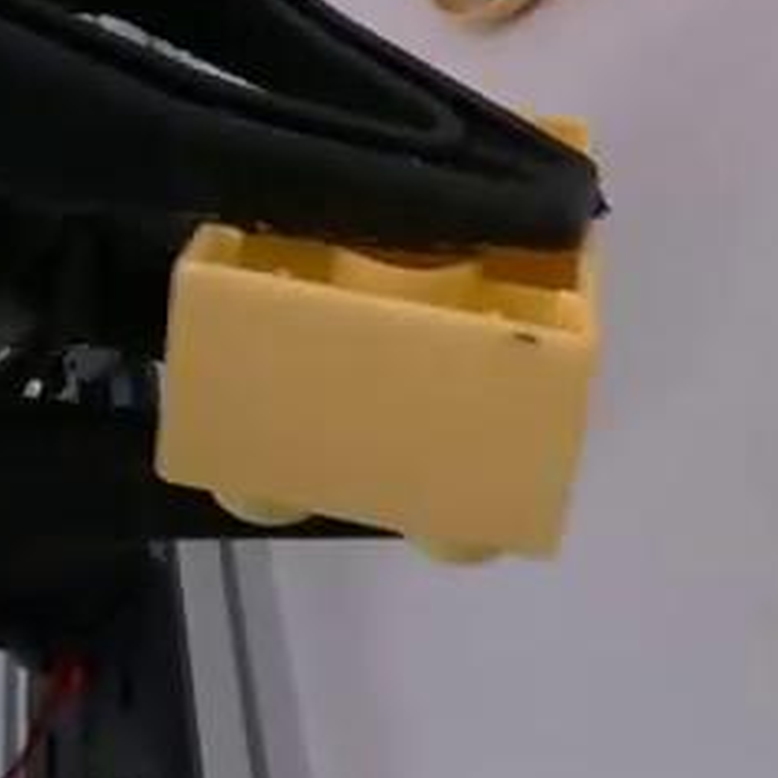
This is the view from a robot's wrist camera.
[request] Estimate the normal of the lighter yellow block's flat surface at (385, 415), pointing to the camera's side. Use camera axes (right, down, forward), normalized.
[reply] x=-0.11, y=0.51, z=-0.86
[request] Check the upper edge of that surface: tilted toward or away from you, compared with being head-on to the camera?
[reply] Toward me.
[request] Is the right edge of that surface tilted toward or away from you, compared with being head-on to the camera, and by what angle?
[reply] Toward me by 7°.
